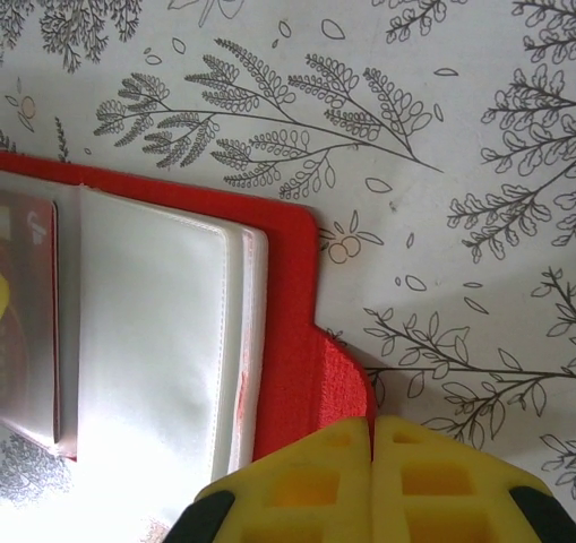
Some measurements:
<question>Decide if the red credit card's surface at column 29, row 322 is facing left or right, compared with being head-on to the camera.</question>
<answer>left</answer>
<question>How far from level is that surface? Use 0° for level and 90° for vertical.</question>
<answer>1°</answer>
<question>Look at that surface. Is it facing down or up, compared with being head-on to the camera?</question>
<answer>down</answer>
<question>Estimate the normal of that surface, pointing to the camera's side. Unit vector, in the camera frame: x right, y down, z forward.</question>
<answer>x=-0.58, y=0.13, z=-0.80</answer>
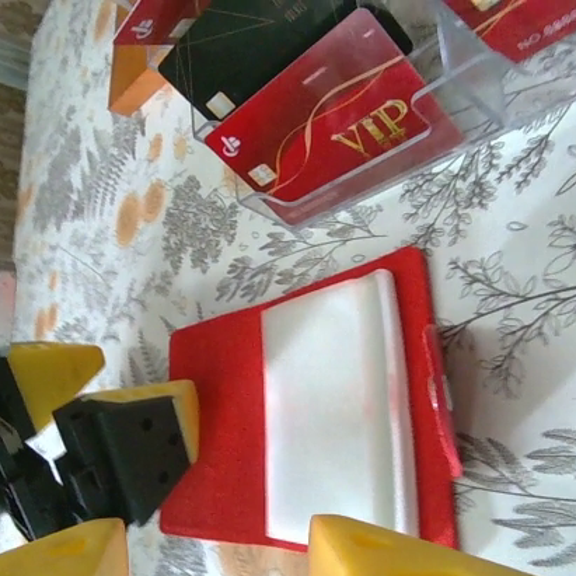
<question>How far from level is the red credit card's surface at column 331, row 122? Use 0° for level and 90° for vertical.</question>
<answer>60°</answer>
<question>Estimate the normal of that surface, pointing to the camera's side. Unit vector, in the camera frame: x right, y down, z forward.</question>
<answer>x=-0.34, y=0.76, z=-0.56</answer>
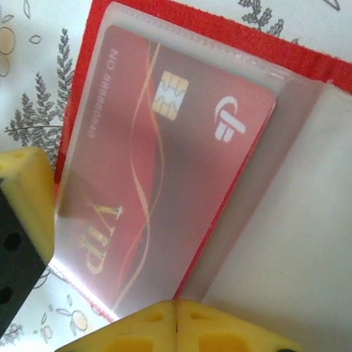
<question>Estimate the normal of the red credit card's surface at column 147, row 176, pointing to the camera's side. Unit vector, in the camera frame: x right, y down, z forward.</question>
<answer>x=-0.51, y=0.13, z=-0.85</answer>
